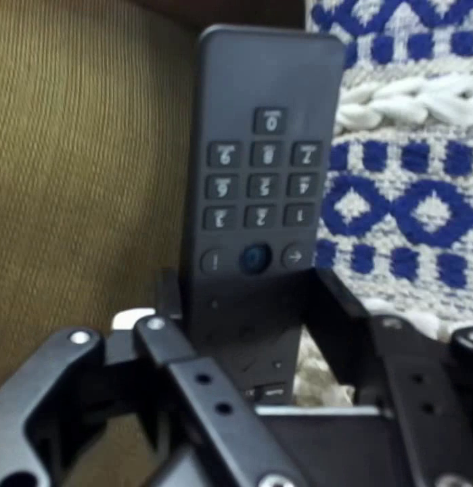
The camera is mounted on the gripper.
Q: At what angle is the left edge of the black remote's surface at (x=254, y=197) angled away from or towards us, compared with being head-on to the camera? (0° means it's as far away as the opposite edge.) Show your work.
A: Normal (right, down, forward): [0.39, 0.27, -0.88]
Result: towards by 25 degrees
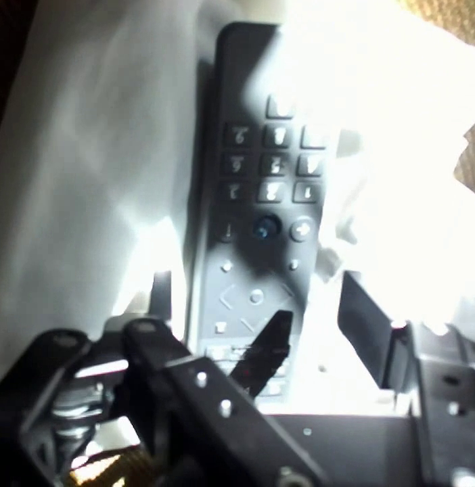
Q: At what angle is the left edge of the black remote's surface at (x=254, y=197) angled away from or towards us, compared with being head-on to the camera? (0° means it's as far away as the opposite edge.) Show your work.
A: Normal (right, down, forward): [0.26, 0.32, -0.91]
Result: towards by 18 degrees
